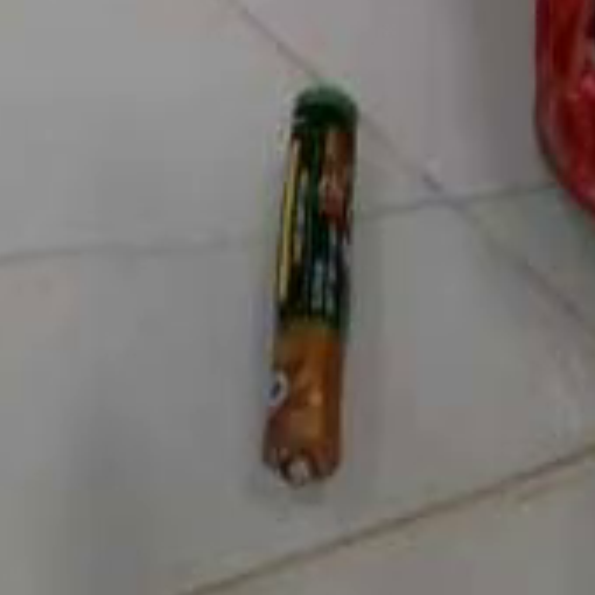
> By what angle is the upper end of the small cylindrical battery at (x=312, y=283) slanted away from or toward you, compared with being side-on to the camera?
33° away
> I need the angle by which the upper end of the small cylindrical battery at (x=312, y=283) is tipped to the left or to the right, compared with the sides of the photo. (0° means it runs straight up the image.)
3° right
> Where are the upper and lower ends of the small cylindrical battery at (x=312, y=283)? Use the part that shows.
(x=323, y=85) and (x=300, y=484)
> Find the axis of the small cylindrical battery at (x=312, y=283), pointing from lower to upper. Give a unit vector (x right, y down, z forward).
(0.08, -0.84, 0.53)
